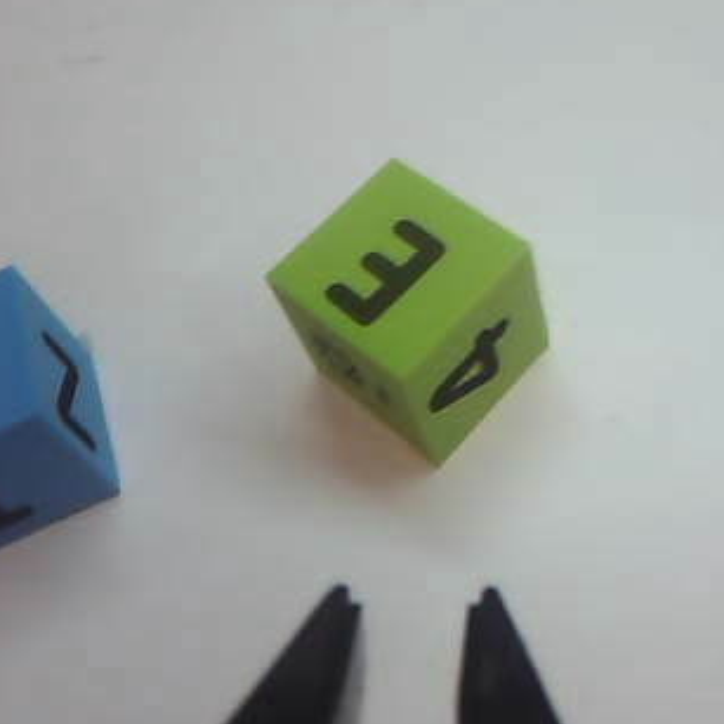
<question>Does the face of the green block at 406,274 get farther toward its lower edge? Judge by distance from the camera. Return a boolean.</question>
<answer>false</answer>
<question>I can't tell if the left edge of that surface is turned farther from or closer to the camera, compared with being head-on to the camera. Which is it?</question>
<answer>farther from the camera</answer>
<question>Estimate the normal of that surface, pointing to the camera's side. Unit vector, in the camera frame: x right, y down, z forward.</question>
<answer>[-0.22, -0.50, -0.84]</answer>
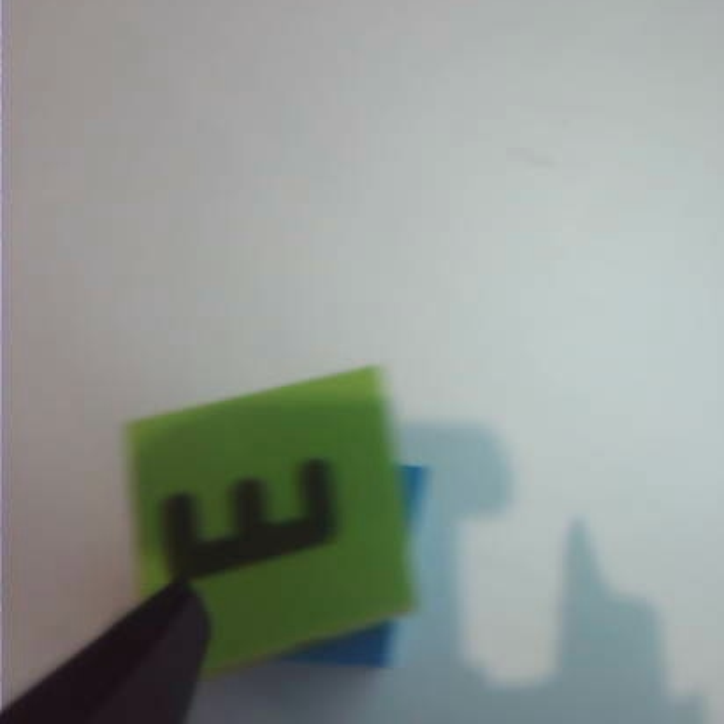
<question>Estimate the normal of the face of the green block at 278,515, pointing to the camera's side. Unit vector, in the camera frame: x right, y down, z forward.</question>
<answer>[-0.06, -0.31, -0.95]</answer>
